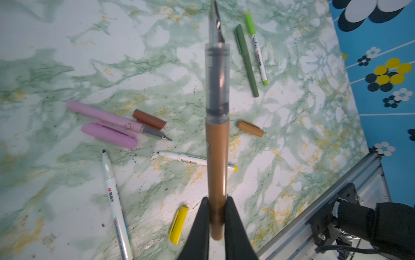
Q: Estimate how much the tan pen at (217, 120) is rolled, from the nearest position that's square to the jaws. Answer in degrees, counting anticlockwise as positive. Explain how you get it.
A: Ends: upper (216, 0); lower (218, 240)
Axis, lower to upper (right, down, forward): [-0.04, -0.92, -0.40]
Fingers: [0.04, -0.50, 0.86]
Result: 1
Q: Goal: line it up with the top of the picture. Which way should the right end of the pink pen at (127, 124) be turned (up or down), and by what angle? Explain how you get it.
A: Ends: right (172, 139); left (66, 103)
Result: turn it 19 degrees up
